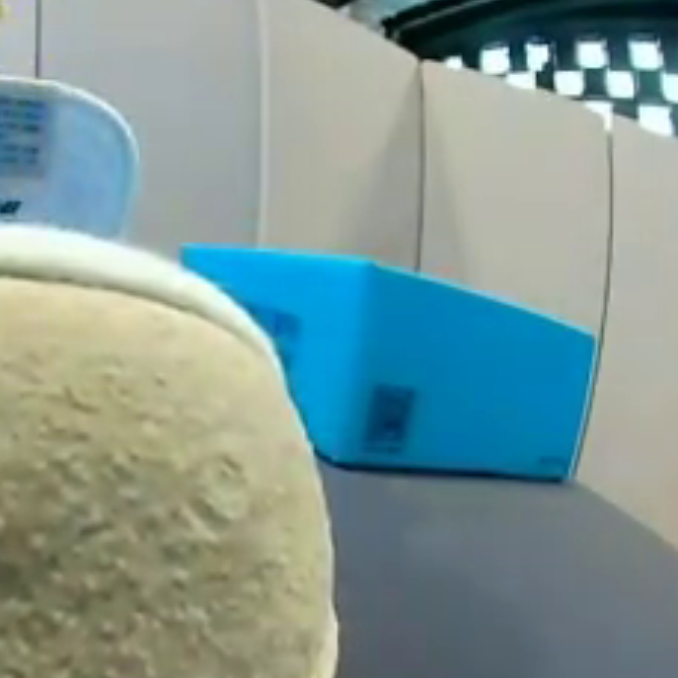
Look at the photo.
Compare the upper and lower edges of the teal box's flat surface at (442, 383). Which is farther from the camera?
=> lower
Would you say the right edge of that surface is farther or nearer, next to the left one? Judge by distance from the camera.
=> farther
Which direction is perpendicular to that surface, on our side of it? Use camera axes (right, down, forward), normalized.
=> (0.55, 0.16, -0.82)
